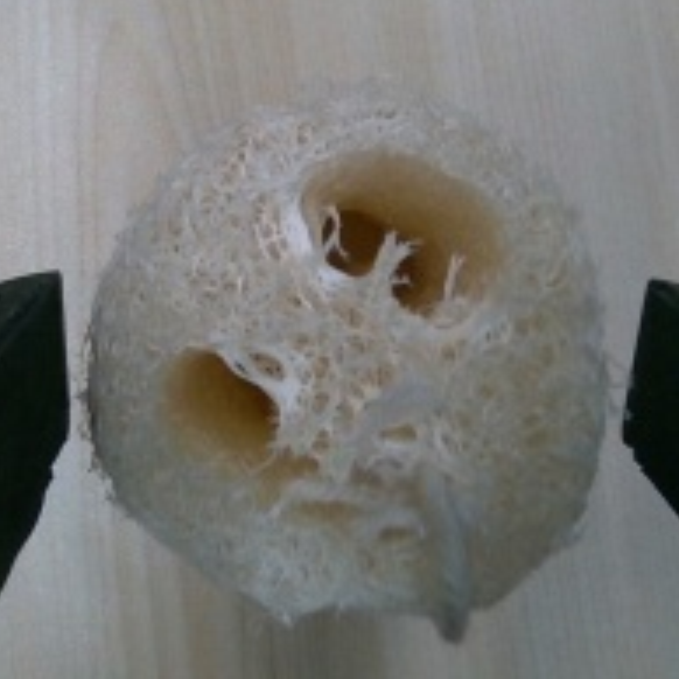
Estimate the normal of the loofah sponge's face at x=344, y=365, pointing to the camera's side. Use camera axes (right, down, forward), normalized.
(-0.03, -0.13, -0.99)
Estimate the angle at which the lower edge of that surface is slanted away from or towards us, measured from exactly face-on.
towards us by 5 degrees
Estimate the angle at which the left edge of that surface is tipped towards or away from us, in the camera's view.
away from us by 1 degree
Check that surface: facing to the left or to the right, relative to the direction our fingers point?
to the left
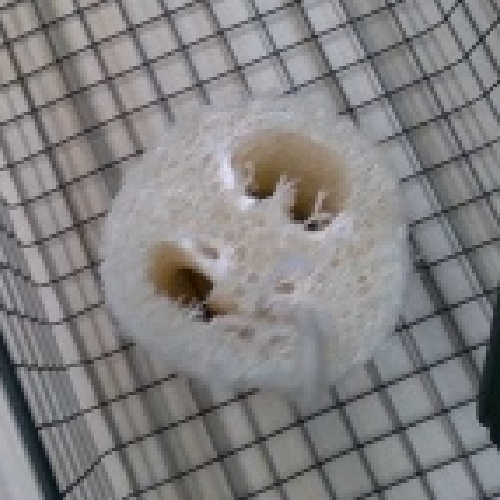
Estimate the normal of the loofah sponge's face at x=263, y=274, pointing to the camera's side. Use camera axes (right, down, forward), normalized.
(-0.06, -0.29, -0.95)
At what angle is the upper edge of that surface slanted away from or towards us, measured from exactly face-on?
away from us by 15 degrees
